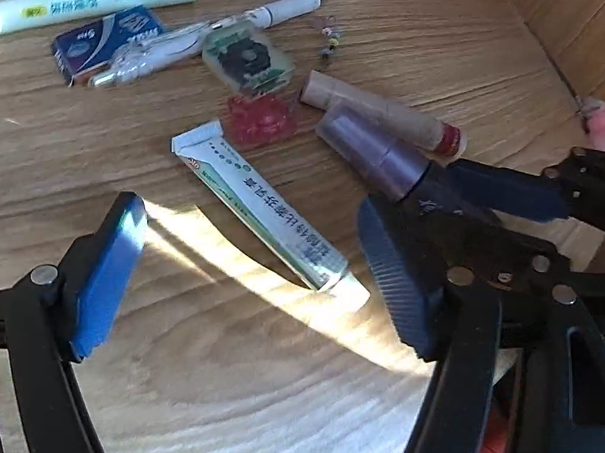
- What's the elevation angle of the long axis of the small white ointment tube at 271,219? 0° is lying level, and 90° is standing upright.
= 2°
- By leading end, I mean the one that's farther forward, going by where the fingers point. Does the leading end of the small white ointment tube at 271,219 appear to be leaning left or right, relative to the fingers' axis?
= left
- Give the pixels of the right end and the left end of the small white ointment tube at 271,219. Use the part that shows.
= 362,305 and 183,128
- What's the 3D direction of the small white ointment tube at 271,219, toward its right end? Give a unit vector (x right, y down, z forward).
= x=0.71, y=0.70, z=-0.02
